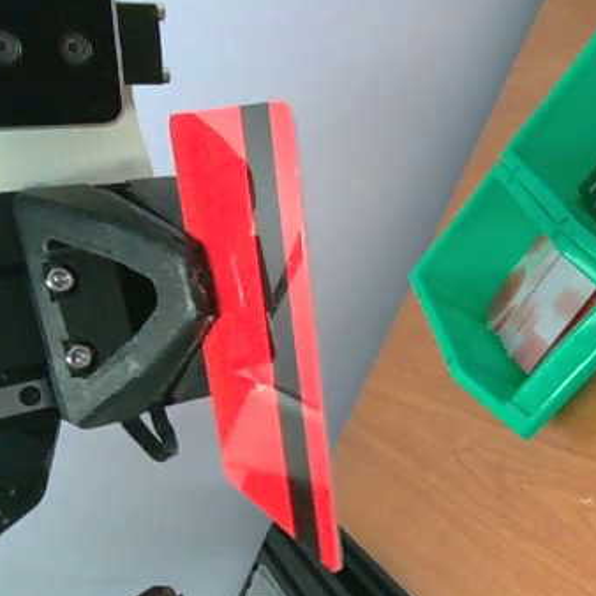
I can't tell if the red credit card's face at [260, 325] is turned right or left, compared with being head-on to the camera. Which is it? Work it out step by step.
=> Normal (right, down, forward): x=-0.87, y=0.20, z=-0.45
Result: Left.
